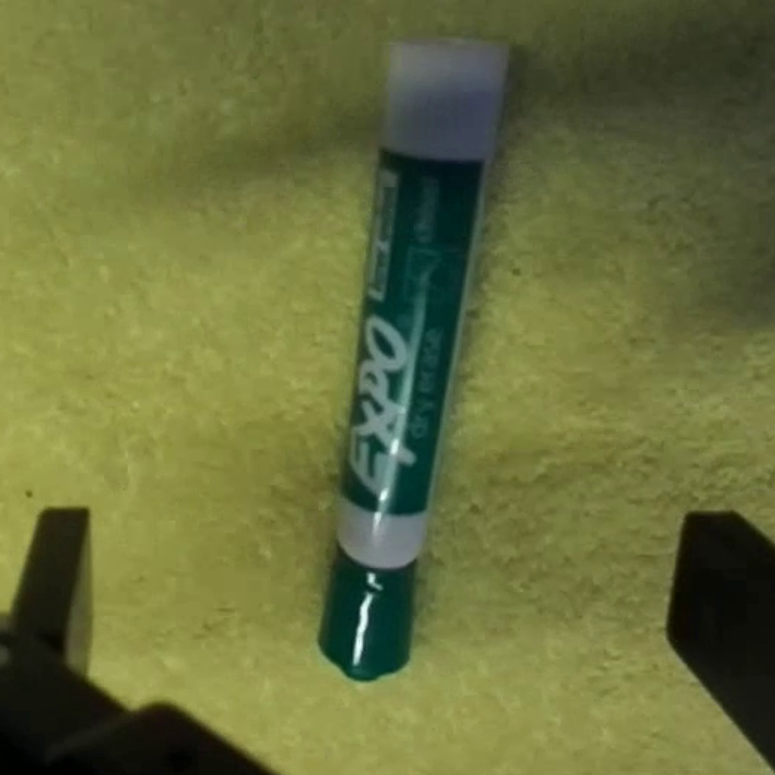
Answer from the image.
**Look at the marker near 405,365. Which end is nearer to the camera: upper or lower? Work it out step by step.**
Ends: upper 450,39; lower 362,680
Axis, lower to upper (right, down, forward): (0.12, -0.91, -0.41)
Result: Upper

